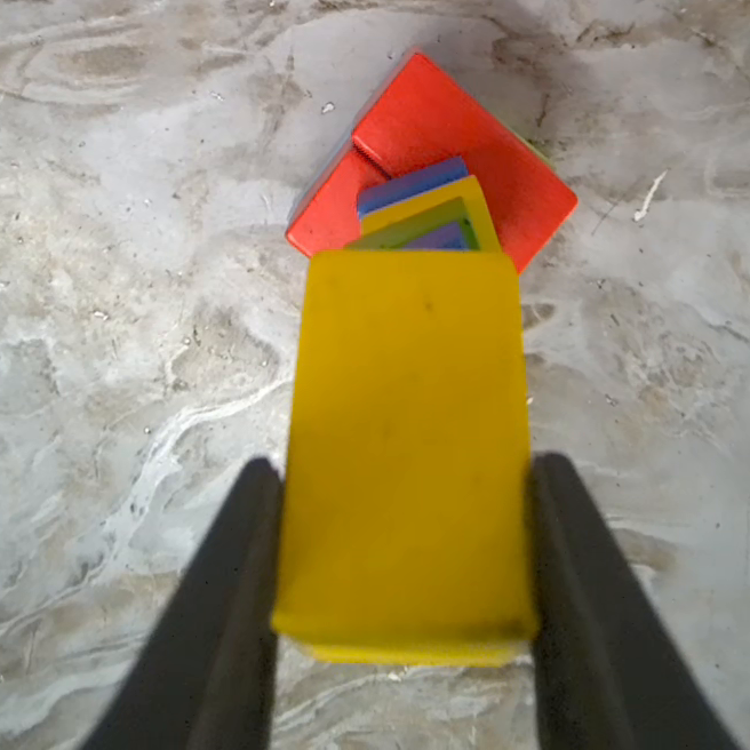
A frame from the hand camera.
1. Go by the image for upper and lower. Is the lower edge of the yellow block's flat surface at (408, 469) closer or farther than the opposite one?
Closer.
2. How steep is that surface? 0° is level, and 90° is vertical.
44°.
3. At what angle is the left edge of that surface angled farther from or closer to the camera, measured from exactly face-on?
0°.
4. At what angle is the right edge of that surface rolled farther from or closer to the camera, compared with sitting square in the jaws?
1° closer to the camera.
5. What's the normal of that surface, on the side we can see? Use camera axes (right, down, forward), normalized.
x=-0.04, y=-0.31, z=-0.95
